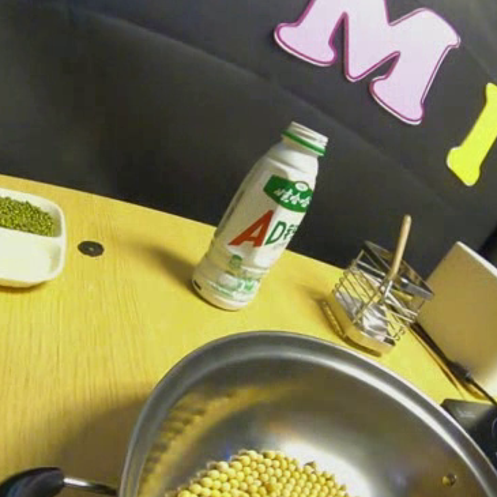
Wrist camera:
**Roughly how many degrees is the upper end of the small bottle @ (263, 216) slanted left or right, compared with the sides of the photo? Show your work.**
Ends: upper (311, 129); lower (211, 302)
Result: 30° right

